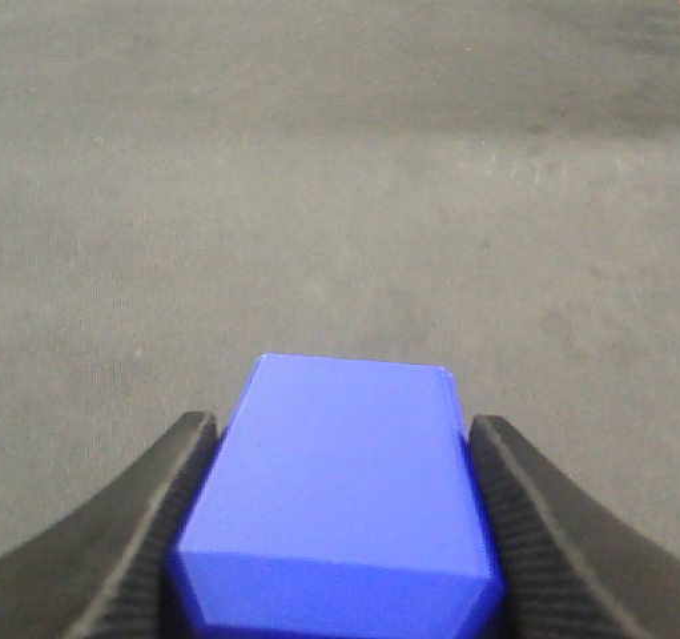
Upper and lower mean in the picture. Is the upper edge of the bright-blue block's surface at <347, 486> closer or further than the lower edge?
further
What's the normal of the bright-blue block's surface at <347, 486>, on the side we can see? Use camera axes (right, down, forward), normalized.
[0.04, -0.91, -0.42]
